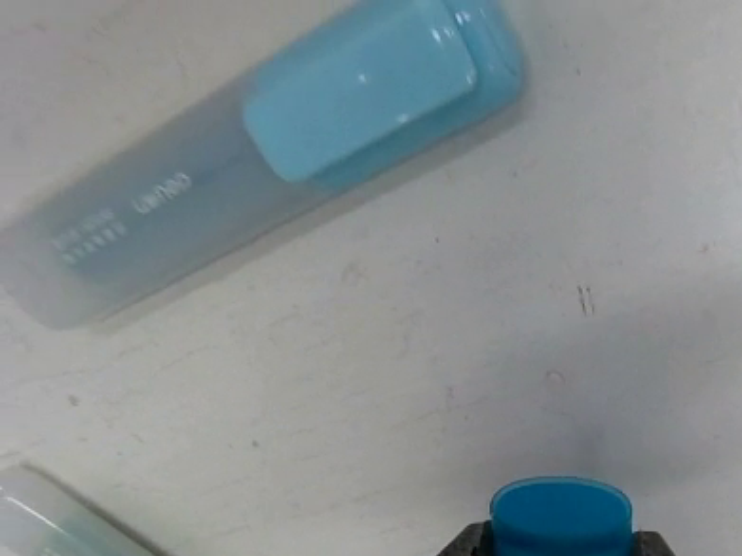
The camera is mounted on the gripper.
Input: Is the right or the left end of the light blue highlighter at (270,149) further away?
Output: left
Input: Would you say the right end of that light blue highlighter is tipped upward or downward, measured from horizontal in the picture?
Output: up
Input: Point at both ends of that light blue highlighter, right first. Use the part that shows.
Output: (507,21) and (8,291)
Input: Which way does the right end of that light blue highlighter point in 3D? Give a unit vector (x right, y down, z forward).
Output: x=0.76, y=-0.35, z=-0.55
